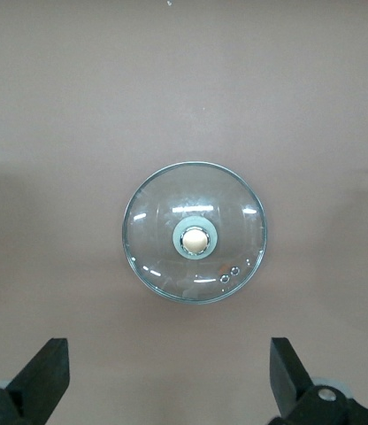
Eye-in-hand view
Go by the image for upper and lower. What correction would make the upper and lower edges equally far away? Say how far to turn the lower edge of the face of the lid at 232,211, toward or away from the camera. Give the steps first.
Normal (right, down, forward): [-0.03, 0.10, -0.99]
Result: Turn it 6° toward the camera.

